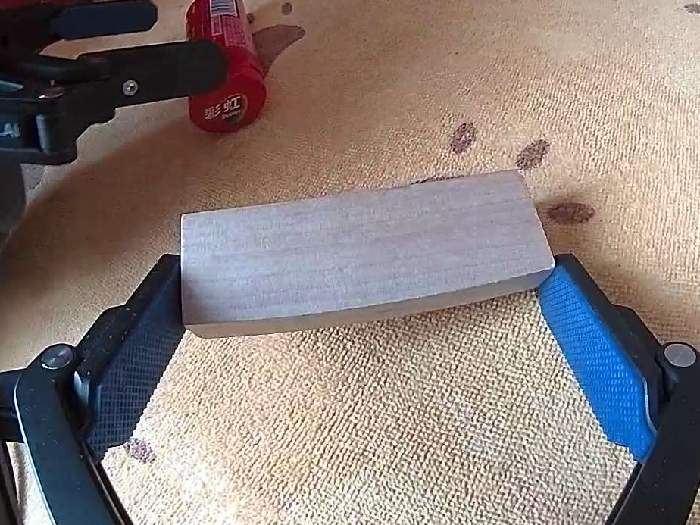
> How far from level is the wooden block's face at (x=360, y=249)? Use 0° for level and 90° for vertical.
17 deg
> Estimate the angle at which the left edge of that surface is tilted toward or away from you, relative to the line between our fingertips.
0 deg
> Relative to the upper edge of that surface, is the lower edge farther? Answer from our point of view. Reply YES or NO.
NO
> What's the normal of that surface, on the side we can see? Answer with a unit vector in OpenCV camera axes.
[-0.04, -0.32, -0.95]
